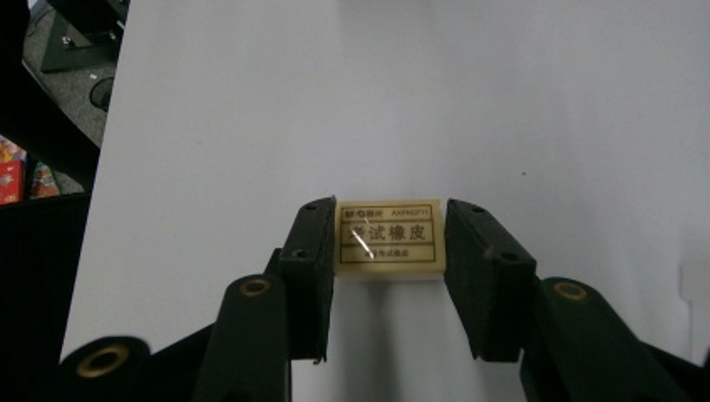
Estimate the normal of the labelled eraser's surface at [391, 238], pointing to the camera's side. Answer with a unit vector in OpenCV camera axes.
[-0.11, -0.40, -0.91]
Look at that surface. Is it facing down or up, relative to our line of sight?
up
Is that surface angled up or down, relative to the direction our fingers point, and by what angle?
42 degrees up
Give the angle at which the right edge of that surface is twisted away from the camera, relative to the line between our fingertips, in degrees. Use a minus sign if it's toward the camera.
-7
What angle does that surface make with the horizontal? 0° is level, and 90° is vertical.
4 degrees
